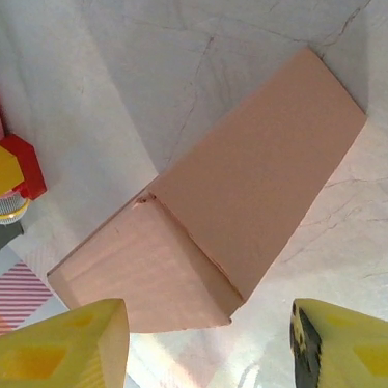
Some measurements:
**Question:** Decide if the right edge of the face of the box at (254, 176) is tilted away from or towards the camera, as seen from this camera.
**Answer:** Away from the camera.

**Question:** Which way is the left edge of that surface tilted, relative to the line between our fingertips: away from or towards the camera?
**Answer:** Towards the camera.

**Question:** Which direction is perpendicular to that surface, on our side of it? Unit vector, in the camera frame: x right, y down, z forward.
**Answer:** (0.49, -0.28, -0.82)

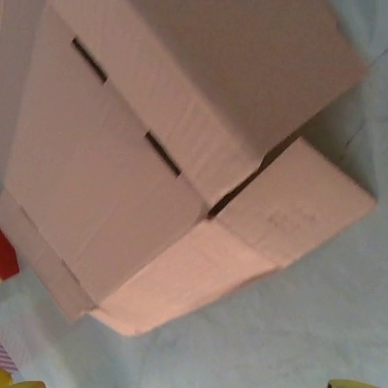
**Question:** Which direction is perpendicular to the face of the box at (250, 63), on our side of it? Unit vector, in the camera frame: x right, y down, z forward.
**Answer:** (0.06, -0.18, -0.98)

